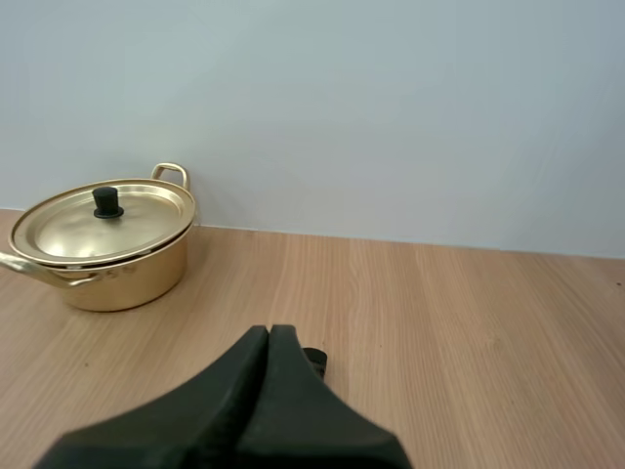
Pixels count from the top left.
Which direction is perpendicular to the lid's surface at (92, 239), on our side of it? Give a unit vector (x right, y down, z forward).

[0.02, -0.86, -0.51]

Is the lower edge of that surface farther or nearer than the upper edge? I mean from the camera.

Nearer

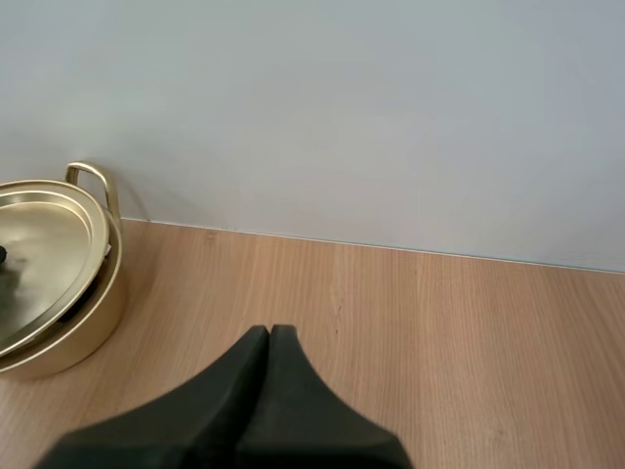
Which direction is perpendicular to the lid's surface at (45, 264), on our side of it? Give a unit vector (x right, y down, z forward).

[0.07, -0.63, -0.78]

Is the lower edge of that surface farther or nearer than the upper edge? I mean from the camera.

Nearer

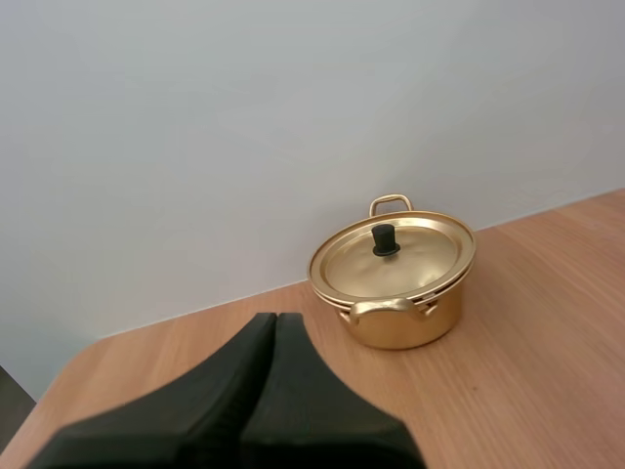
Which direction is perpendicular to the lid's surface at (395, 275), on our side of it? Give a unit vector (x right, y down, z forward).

[-0.30, -0.87, -0.40]

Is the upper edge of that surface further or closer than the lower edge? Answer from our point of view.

Further

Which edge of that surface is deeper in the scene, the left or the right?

The left edge

